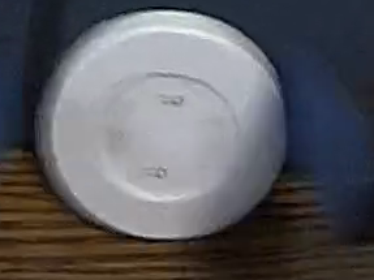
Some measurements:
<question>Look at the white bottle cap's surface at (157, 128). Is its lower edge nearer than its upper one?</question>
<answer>No</answer>
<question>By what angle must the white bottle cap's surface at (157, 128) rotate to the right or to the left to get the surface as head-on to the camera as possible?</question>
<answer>Turn it 1° to the left</answer>
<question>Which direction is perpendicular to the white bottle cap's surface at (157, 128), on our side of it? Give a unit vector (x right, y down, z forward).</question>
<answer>(0.04, 0.27, -0.96)</answer>
